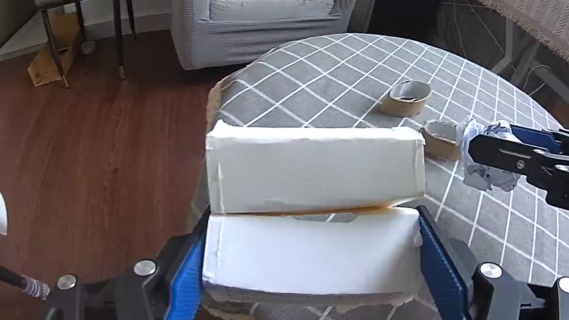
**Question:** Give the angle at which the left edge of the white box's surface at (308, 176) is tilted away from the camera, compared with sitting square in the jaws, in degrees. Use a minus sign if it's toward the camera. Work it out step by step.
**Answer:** Normal (right, down, forward): (0.01, 0.03, -1.00)
Line between the fingertips: (1.00, 0.01, -0.09)
Result: -6

